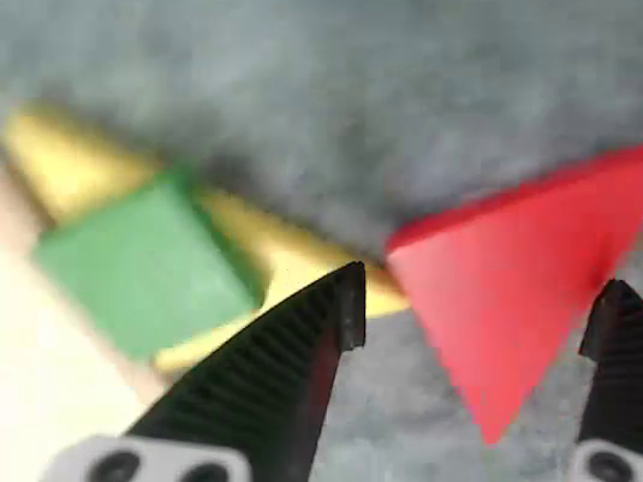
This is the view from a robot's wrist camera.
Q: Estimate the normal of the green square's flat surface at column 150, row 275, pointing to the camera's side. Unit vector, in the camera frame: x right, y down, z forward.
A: (-0.17, 0.54, -0.83)
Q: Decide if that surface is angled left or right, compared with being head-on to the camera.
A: left
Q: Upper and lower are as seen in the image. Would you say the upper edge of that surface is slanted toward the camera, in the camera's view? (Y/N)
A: Y
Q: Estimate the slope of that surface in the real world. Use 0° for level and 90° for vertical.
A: 2 deg
